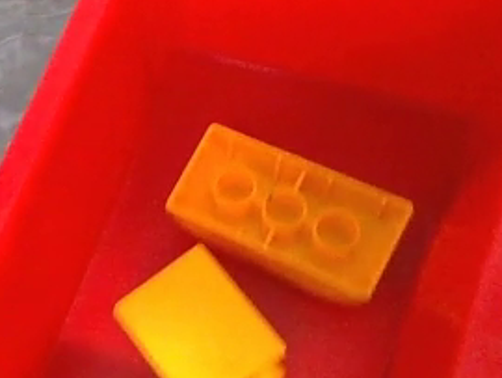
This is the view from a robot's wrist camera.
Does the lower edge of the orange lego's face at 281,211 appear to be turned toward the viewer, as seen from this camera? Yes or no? yes
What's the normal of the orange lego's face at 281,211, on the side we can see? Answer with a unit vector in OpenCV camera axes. (0.00, -0.31, -0.95)
